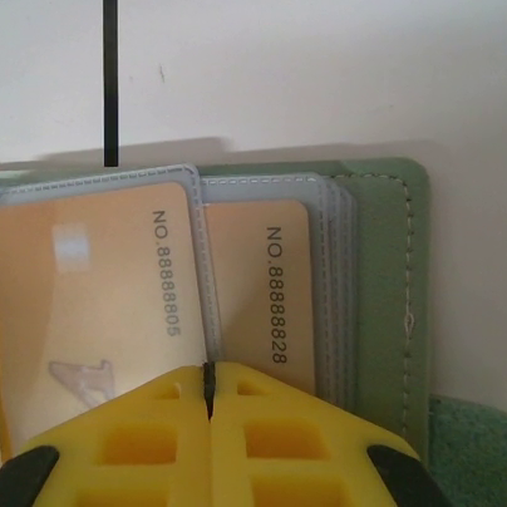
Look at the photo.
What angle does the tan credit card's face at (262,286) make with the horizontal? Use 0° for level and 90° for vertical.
3°

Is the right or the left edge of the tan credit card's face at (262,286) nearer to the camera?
right

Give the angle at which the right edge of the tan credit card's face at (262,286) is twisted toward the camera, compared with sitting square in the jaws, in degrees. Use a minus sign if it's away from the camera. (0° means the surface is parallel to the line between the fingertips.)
21

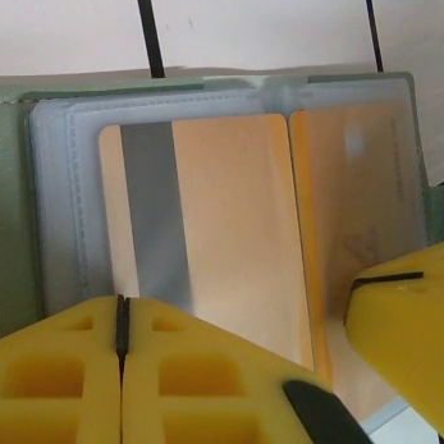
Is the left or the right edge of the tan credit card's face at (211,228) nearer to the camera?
left

